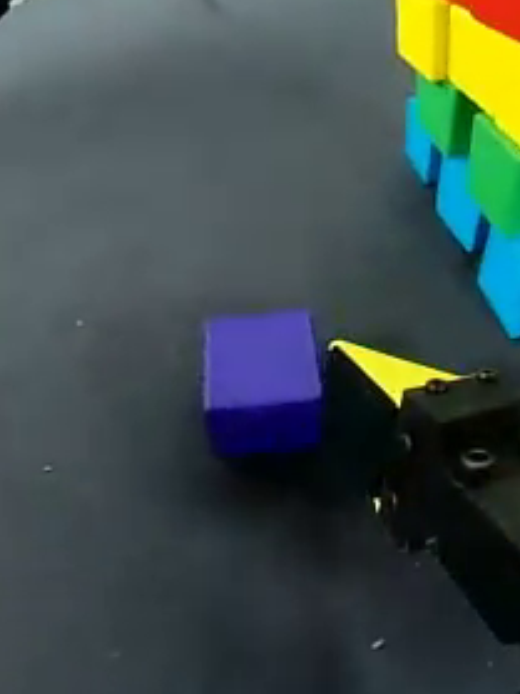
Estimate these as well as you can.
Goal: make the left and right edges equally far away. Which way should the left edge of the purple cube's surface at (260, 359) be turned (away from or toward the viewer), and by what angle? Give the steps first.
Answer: Normal (right, down, forward): x=-0.07, y=-0.58, z=-0.81
Result: turn it 5° toward the viewer
